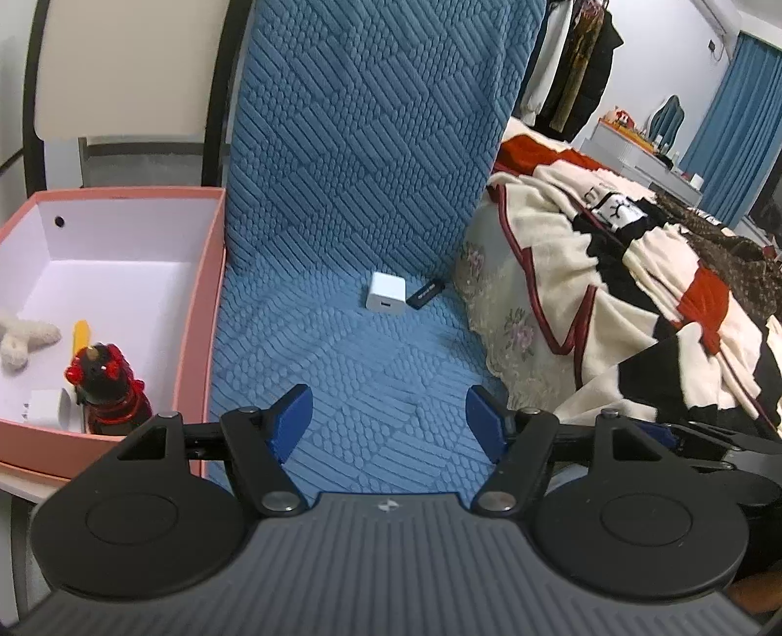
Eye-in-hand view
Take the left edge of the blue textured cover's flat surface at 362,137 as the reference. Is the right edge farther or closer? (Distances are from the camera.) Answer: farther
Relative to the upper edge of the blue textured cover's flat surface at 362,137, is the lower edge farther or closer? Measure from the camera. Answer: farther
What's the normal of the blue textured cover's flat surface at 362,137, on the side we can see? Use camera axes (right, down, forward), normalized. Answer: (0.25, 0.63, -0.74)
